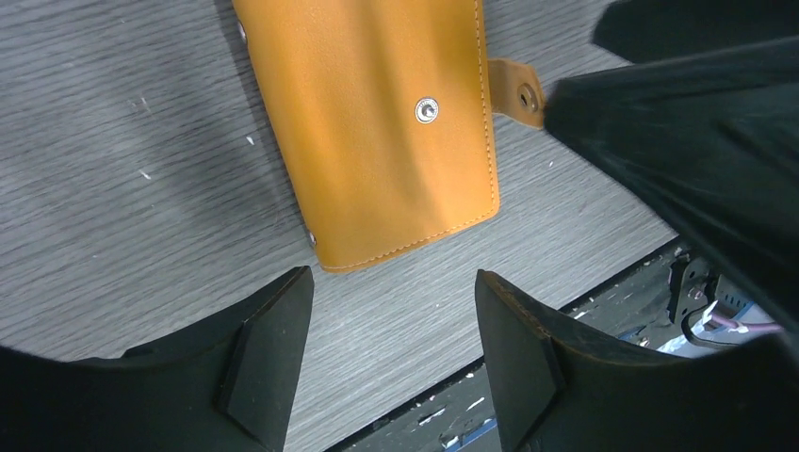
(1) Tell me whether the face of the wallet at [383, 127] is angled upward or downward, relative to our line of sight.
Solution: Down.
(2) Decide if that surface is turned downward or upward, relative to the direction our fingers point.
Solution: Up.
